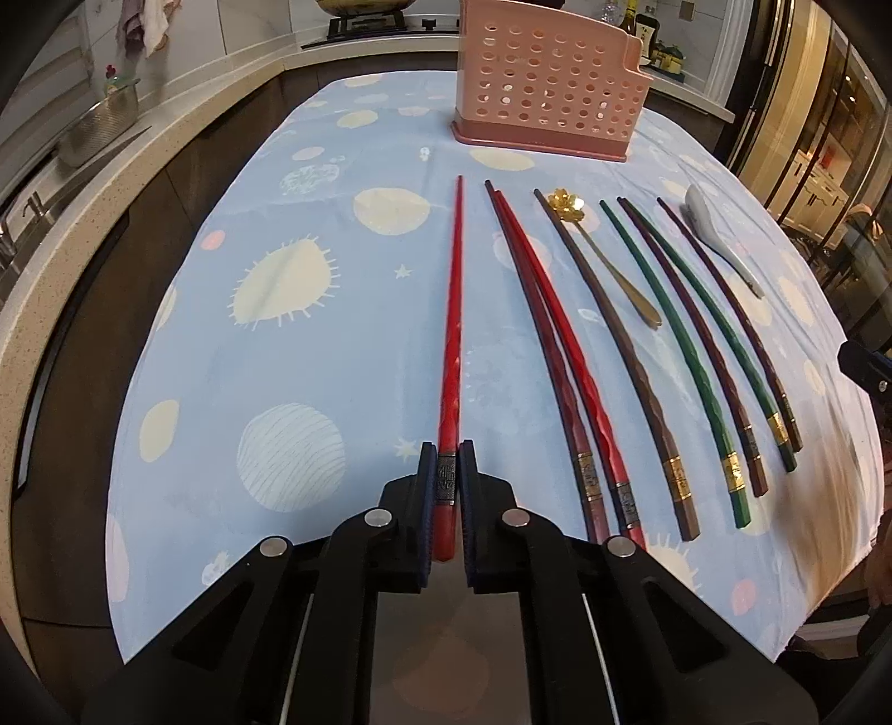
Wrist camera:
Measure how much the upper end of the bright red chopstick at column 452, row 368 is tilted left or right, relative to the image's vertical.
right by 3 degrees
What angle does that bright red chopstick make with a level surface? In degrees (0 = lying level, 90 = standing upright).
3 degrees
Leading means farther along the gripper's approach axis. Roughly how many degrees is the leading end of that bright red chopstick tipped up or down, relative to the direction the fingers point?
up by 42 degrees
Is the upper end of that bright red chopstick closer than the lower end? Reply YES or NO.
NO
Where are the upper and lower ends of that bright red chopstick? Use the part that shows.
column 460, row 175 and column 442, row 560
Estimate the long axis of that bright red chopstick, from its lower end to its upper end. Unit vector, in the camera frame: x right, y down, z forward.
[0.05, -0.84, 0.54]
